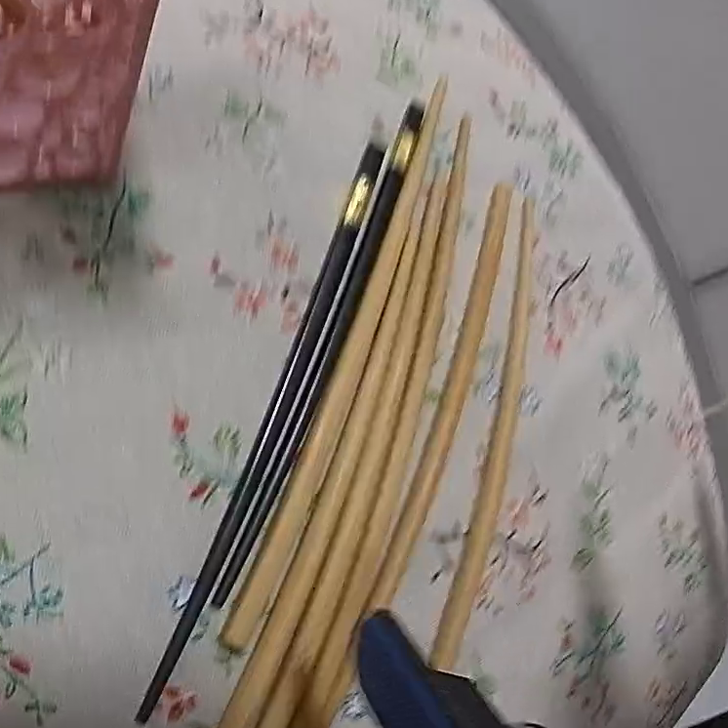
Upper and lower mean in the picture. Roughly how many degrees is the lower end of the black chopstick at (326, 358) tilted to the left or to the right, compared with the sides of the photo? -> 22 degrees left
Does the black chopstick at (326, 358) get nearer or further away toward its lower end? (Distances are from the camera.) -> nearer
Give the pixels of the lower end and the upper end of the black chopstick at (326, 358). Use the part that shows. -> (214, 608) and (418, 104)
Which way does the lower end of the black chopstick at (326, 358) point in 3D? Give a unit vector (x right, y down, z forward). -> (-0.33, 0.84, -0.44)
